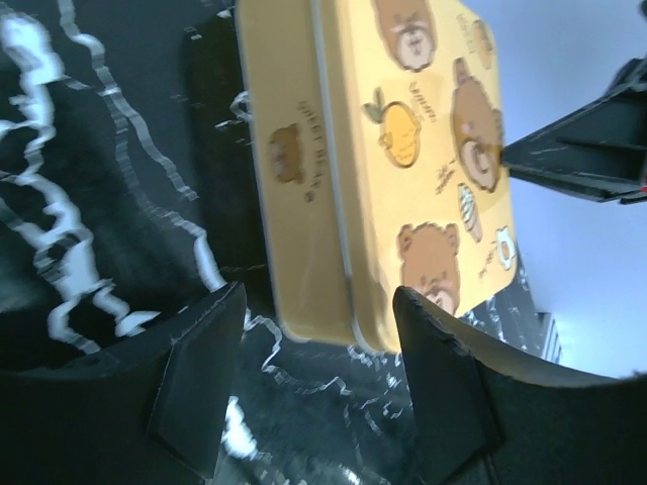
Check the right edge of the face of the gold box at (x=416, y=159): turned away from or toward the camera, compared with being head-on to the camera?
Away
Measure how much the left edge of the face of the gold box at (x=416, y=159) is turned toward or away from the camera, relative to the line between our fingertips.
47° toward
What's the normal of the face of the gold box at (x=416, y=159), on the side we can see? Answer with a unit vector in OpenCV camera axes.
[0.73, -0.06, -0.68]
